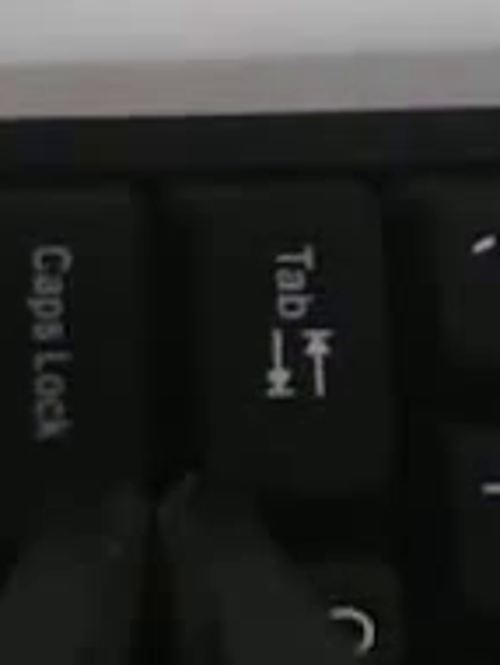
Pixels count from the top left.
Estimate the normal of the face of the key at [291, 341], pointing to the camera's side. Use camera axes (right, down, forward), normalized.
(0.09, -0.18, -0.98)

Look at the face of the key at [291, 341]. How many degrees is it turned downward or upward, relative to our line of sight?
up by 10°

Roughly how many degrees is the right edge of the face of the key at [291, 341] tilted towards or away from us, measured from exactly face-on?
away by 7°

